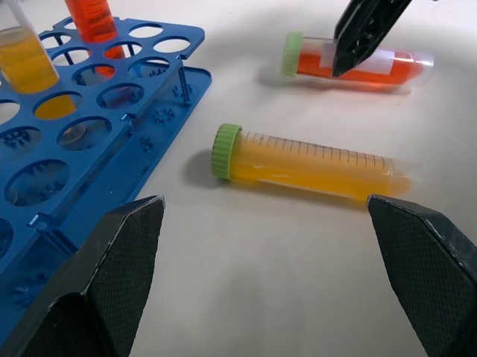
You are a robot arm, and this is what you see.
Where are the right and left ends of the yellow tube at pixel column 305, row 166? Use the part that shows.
column 412, row 184 and column 212, row 151

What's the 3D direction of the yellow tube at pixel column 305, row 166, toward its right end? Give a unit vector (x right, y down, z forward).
(0.98, 0.17, -0.13)

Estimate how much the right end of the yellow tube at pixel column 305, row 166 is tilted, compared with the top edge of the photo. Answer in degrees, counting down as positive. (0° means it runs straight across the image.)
9

